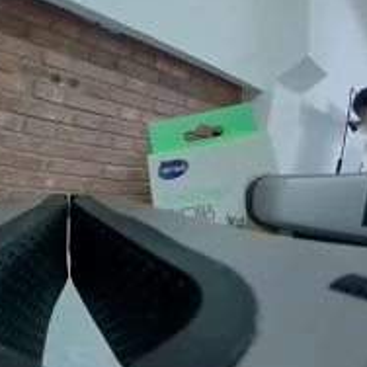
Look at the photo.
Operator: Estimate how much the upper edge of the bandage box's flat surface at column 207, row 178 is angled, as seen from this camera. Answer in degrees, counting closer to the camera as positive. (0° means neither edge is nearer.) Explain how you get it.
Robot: Normal (right, down, forward): [-0.08, 0.01, -1.00]
Result: -1
